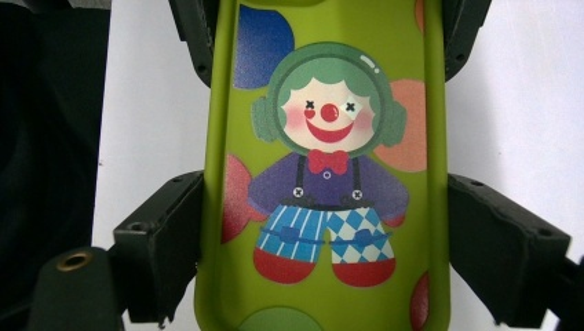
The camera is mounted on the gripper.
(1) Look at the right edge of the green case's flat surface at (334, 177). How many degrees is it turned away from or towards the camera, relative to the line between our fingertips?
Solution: Towards by 1 deg
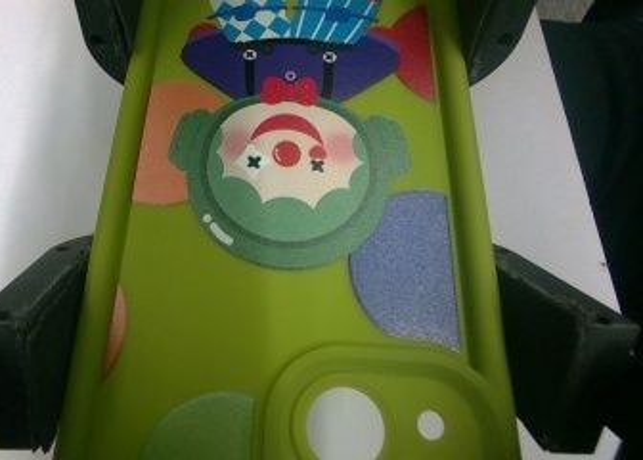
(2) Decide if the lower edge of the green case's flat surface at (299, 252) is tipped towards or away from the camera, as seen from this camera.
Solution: Towards
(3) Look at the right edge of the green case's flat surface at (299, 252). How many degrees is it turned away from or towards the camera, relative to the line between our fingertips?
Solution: Towards by 4 deg
